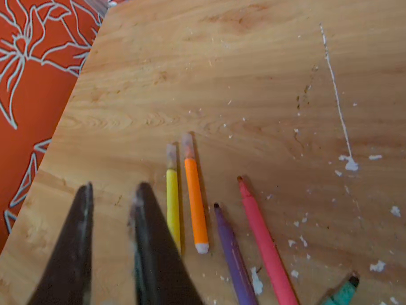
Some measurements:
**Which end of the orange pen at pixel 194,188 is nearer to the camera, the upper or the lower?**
lower

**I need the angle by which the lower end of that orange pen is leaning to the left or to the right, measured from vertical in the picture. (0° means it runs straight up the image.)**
8 degrees right

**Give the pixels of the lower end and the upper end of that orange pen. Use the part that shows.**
203,253 and 186,132

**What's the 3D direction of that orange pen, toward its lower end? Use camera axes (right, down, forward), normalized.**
(0.12, 0.85, -0.52)

